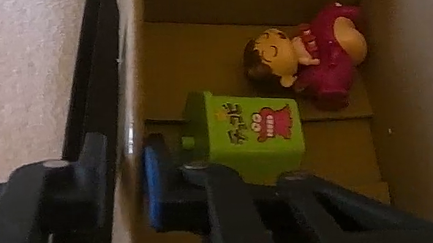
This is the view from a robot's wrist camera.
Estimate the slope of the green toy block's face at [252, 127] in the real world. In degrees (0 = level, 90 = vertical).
5°
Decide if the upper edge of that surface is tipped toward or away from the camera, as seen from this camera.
away from the camera
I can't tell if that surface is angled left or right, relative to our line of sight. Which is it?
right
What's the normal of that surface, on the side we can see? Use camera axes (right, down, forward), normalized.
x=0.25, y=-0.42, z=-0.87
